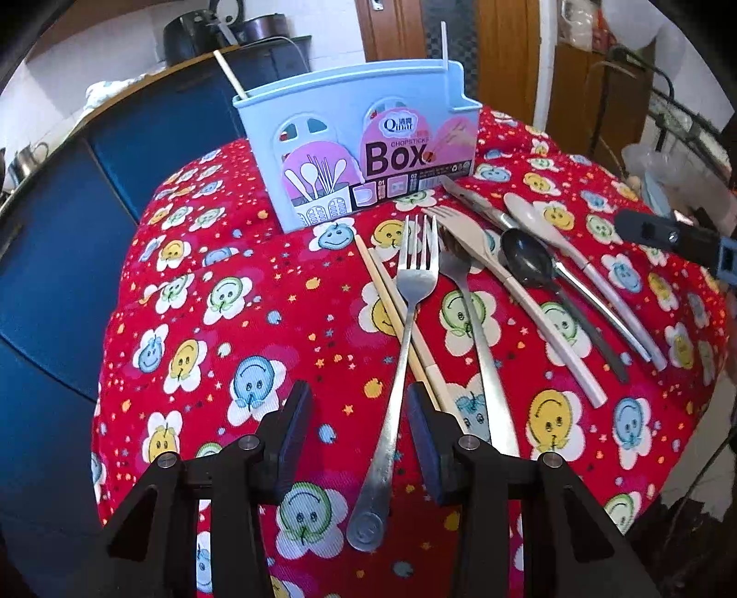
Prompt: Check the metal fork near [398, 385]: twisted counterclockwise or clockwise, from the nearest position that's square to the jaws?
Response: Clockwise.

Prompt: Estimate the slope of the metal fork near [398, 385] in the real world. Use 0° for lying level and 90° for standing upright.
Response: 2°.

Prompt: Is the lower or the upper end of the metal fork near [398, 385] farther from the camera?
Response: The upper end.

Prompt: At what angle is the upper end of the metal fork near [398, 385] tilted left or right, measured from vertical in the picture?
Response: Right by 11°.

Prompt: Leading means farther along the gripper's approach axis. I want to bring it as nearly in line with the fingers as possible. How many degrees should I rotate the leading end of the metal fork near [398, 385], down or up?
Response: Turn it down by 45°.

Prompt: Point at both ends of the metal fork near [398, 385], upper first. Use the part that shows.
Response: [425, 215] and [359, 550]

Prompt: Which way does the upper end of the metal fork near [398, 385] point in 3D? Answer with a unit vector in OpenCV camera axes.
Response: x=0.21, y=-0.82, z=0.53

